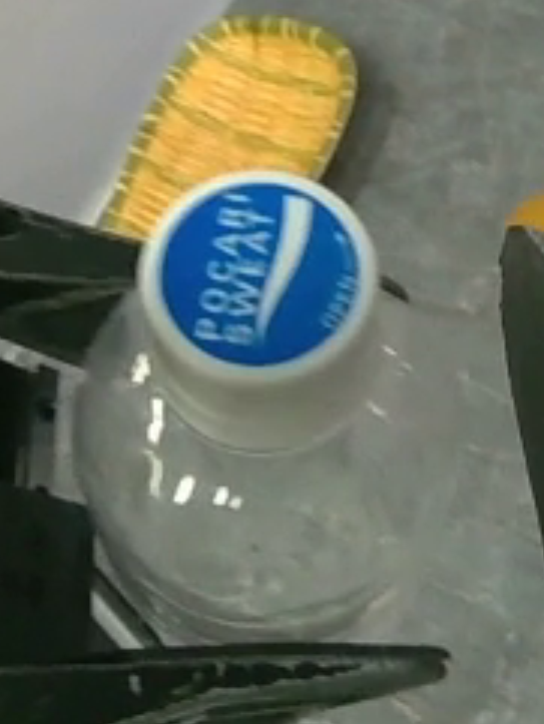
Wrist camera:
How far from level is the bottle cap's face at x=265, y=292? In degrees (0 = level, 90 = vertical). 35 degrees
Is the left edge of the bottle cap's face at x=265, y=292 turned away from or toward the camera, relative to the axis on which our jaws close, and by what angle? 1 degree away from the camera
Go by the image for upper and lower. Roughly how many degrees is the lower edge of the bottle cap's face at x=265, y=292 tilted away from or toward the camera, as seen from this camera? 20 degrees toward the camera
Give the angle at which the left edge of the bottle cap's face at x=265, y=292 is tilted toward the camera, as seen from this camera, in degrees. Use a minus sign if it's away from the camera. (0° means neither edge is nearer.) -1
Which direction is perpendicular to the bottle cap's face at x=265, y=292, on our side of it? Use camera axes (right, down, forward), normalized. (-0.01, -0.29, -0.96)
